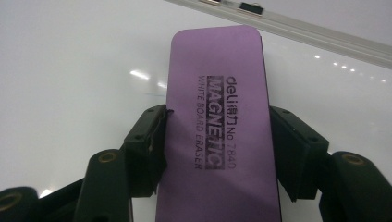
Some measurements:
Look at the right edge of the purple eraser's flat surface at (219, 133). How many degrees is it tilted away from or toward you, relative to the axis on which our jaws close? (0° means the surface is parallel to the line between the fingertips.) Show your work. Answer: Normal (right, down, forward): x=-0.12, y=-0.30, z=-0.95
Line between the fingertips: x=1.00, y=0.01, z=0.01
Result: toward by 7 degrees
